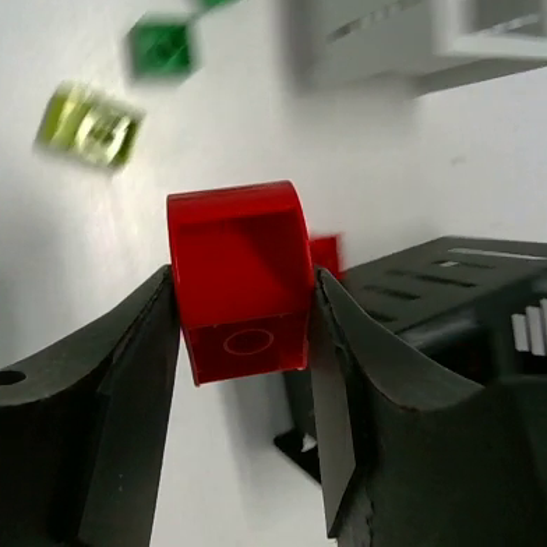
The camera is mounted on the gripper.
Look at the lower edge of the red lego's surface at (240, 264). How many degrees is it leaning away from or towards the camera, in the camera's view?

Away by 8 degrees.

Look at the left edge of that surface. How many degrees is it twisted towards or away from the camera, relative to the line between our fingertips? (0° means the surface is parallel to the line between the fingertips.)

Towards by 5 degrees.

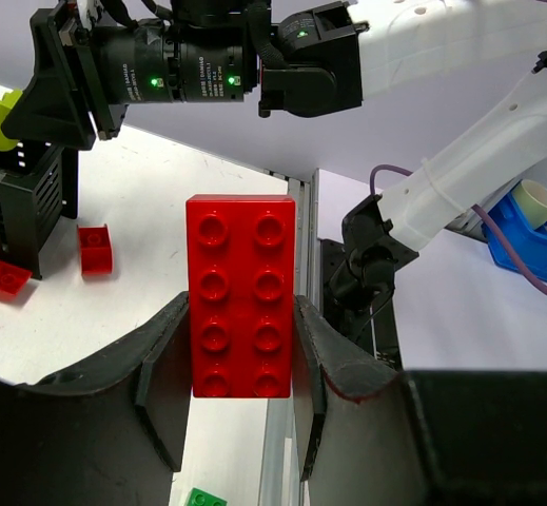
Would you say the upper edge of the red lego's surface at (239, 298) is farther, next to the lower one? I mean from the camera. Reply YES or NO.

NO

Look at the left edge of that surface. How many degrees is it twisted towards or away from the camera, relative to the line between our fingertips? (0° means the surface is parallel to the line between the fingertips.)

Towards by 1 degree.

